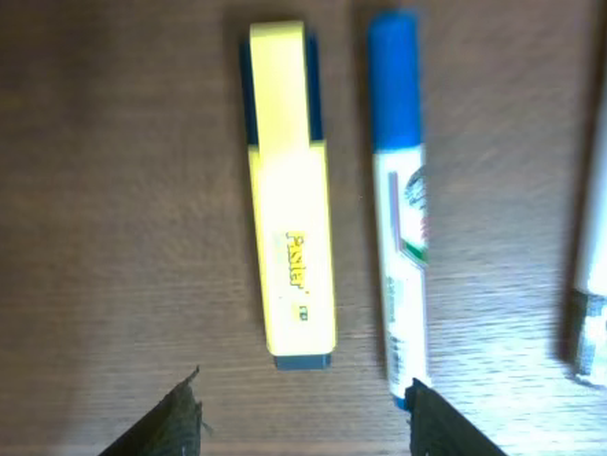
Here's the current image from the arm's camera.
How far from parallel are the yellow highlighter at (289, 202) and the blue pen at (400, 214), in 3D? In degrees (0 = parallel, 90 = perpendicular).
3 degrees.
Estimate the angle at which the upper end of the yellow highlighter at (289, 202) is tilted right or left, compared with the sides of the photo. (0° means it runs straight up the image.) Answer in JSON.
{"direction": "left", "degrees": 6}
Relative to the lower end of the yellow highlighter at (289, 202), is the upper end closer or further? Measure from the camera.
Closer.
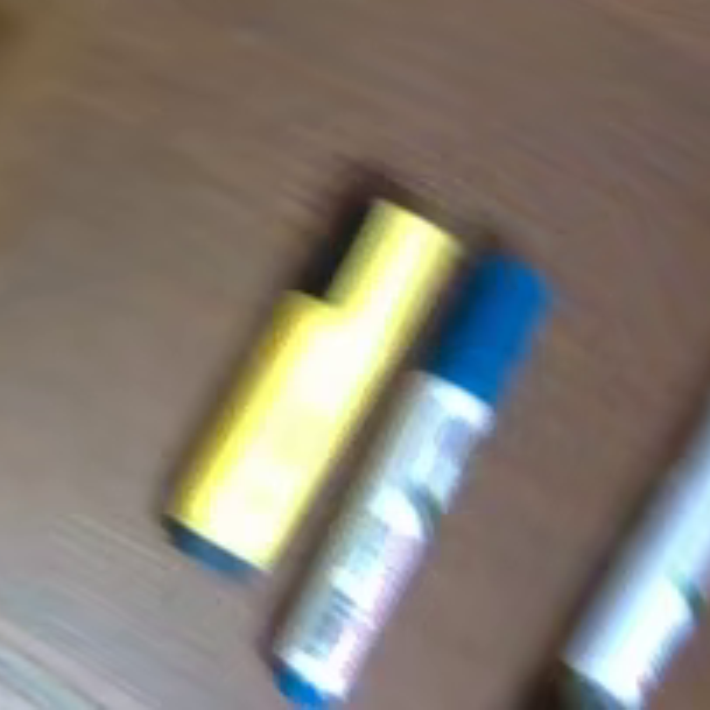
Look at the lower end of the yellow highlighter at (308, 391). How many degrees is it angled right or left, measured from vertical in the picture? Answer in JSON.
{"direction": "left", "degrees": 34}
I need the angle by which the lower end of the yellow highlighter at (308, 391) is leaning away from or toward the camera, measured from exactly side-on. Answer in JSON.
{"direction": "toward", "degrees": 4}
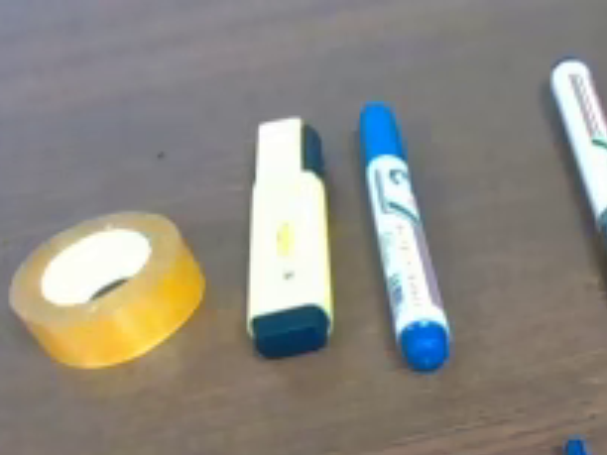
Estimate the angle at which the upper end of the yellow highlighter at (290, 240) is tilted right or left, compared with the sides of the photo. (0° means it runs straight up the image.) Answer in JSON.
{"direction": "left", "degrees": 1}
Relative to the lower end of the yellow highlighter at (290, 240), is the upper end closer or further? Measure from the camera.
Further.
